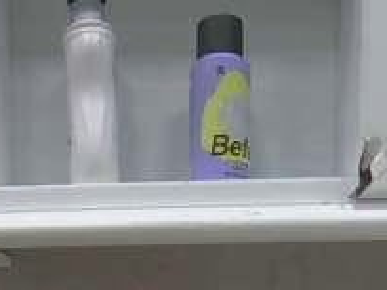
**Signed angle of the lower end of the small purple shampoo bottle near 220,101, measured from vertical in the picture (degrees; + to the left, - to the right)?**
0

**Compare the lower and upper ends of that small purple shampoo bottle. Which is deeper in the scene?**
upper

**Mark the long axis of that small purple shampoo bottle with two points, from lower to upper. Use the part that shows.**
220,179 and 220,15

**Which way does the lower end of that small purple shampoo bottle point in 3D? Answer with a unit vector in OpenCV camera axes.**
(0.01, 0.91, -0.42)

